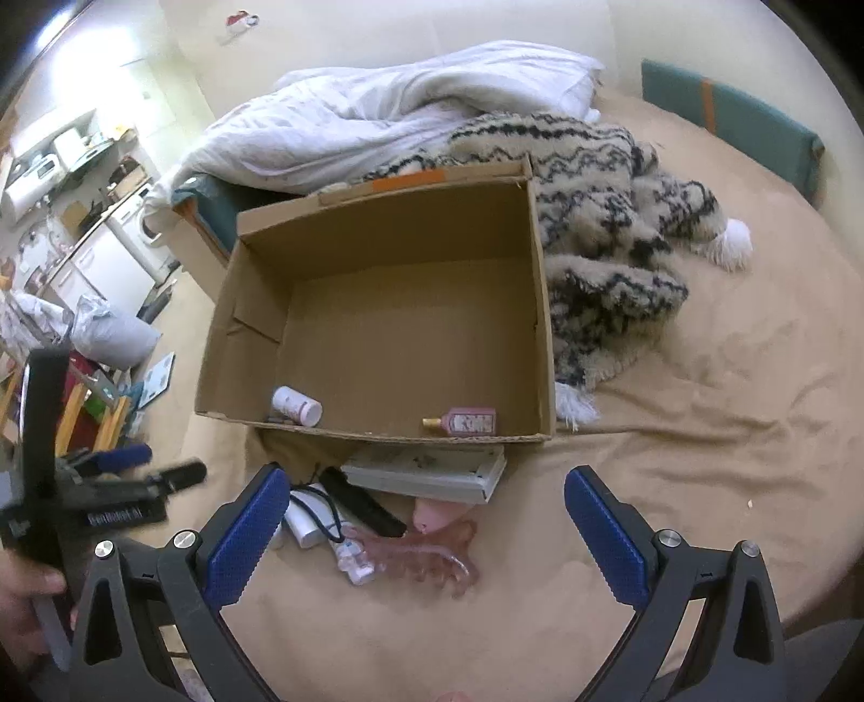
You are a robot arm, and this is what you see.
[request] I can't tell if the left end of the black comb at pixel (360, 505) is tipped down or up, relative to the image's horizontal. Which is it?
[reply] Up
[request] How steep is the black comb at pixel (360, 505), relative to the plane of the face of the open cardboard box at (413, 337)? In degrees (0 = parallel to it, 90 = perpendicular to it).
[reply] 5 degrees
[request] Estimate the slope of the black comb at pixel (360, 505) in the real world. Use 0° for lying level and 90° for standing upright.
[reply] 2 degrees
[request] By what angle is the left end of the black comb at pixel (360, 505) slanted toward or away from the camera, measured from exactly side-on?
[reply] Away by 24 degrees
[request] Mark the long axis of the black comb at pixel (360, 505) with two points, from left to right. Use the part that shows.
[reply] (321, 471) and (402, 537)
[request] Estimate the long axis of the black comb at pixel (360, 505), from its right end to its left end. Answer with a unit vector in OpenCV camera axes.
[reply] (-0.80, -0.38, 0.47)
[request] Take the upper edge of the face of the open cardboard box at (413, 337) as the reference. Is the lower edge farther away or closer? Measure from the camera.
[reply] Closer
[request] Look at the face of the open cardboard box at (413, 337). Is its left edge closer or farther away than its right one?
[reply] Farther away
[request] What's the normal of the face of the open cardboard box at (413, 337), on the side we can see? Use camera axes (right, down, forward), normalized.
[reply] (-0.26, -0.34, -0.90)
